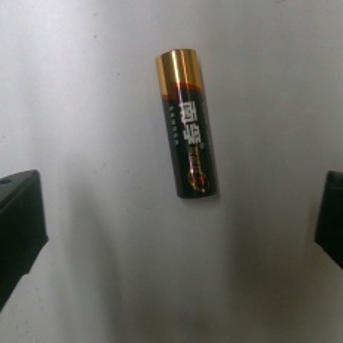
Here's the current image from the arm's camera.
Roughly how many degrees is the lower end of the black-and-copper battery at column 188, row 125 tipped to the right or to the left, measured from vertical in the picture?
9° right

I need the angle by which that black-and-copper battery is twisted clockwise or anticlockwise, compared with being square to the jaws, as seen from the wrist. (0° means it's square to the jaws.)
10° anticlockwise

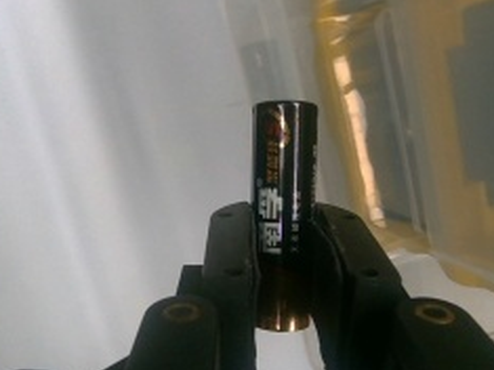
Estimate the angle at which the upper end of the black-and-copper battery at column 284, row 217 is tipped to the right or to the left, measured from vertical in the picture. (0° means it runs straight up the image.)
2° right

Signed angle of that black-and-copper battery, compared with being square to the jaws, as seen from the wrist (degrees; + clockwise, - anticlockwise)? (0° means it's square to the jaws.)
1

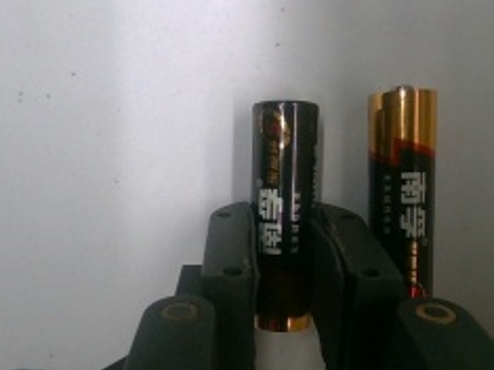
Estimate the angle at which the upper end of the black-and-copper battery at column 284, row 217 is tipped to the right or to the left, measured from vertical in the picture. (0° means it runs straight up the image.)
1° right

